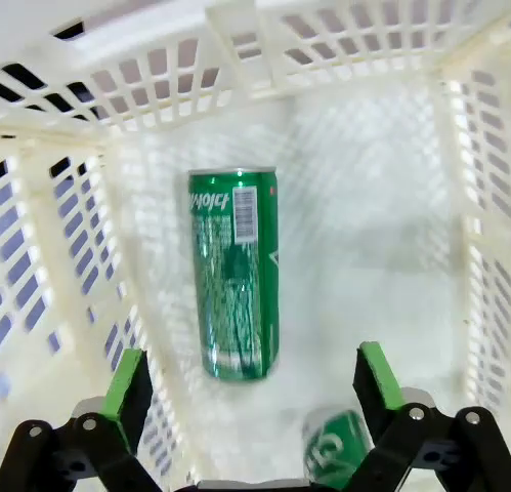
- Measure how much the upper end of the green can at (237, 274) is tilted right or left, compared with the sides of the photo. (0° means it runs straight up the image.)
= 5 degrees left
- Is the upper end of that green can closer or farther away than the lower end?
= closer
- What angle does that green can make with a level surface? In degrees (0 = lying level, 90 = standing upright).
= 1 degree
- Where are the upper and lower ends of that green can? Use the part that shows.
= (228, 168) and (246, 380)
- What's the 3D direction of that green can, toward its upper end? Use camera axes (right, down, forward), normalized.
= [-0.06, -0.97, -0.25]
